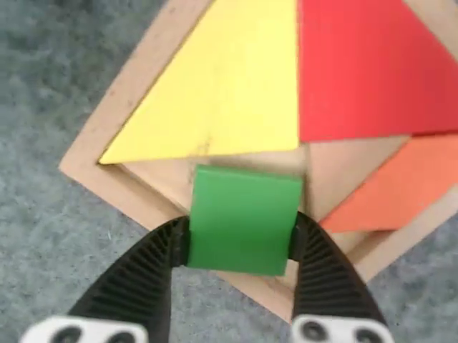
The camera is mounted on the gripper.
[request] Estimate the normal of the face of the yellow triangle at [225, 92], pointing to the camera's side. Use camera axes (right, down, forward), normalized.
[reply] [-0.01, 0.38, -0.93]
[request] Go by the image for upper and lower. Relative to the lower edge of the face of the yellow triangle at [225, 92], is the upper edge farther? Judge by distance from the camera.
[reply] No
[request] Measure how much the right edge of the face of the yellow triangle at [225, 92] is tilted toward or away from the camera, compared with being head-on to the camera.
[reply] Toward by 1°
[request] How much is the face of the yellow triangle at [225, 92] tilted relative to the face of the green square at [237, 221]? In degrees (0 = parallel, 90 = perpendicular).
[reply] 5°
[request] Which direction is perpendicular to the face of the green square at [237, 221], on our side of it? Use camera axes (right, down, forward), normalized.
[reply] [-0.03, 0.29, -0.96]
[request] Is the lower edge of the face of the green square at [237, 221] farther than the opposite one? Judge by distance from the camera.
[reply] Yes
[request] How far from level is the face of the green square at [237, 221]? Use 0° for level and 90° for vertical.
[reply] 6°
